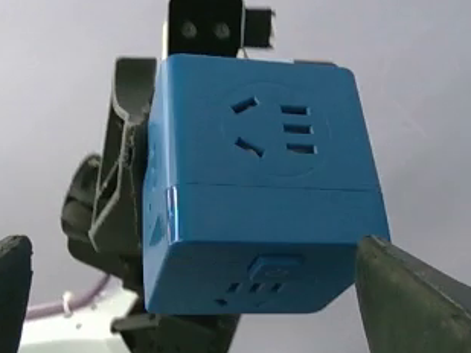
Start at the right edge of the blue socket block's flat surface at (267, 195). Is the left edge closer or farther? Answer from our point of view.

Closer

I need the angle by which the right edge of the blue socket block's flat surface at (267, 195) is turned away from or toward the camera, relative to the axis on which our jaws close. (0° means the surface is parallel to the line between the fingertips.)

Away by 10 deg

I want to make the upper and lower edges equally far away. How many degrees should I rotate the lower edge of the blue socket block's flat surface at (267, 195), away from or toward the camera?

Turn it away from the camera by 24 deg

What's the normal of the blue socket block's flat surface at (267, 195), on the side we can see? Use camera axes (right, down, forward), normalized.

x=0.22, y=-0.43, z=-0.88

